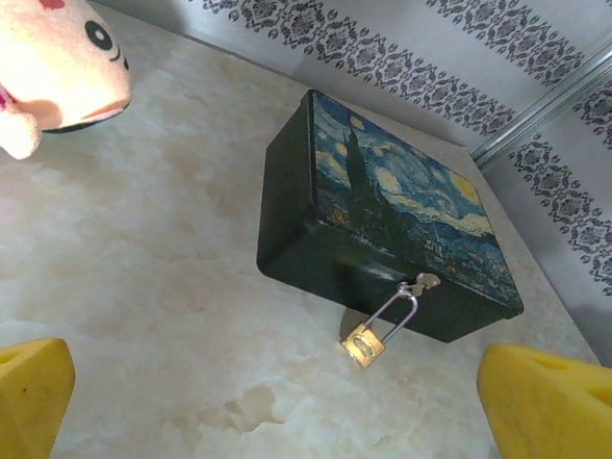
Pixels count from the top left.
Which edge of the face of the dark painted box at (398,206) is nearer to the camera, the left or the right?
the left edge
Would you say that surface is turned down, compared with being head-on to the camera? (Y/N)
N
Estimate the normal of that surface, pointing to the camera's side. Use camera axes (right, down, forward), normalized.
[0.57, -0.53, -0.63]
